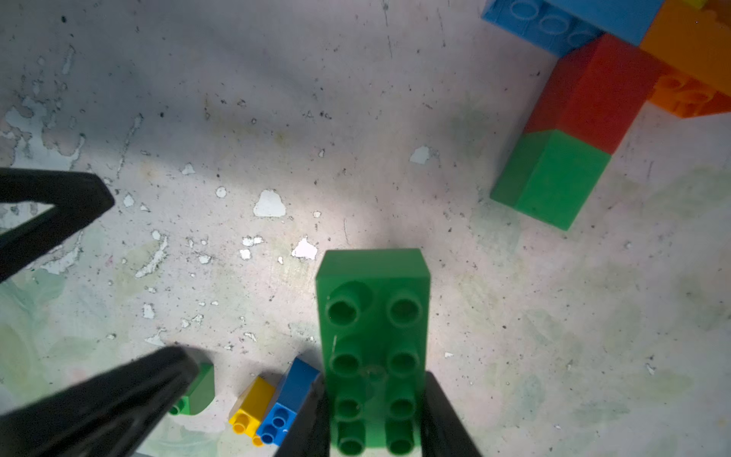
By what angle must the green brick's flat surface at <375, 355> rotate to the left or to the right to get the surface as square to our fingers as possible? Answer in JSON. {"turn": "none", "degrees": 0}
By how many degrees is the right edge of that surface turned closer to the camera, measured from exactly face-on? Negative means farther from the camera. 0
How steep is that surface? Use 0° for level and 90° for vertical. 1 degree
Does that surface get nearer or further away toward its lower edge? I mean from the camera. further away
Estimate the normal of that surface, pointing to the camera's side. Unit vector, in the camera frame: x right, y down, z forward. (-0.03, 0.24, -0.97)
